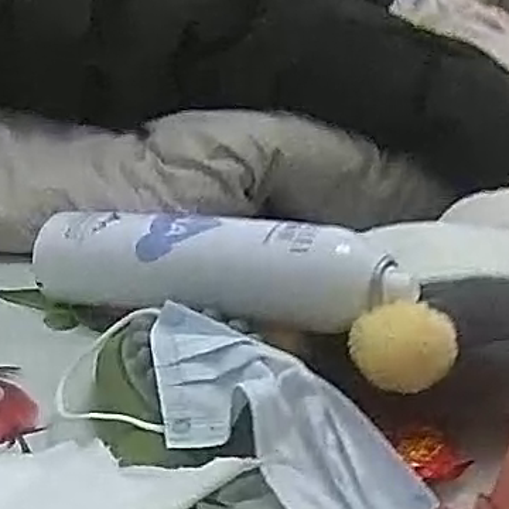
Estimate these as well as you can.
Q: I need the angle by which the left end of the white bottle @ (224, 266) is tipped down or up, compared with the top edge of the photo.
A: 6° up
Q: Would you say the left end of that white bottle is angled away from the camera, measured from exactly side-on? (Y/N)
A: Y
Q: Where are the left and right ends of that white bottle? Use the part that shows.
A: (33, 251) and (415, 291)
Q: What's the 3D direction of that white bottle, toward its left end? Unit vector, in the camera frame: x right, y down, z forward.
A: x=-0.89, y=-0.10, z=0.45
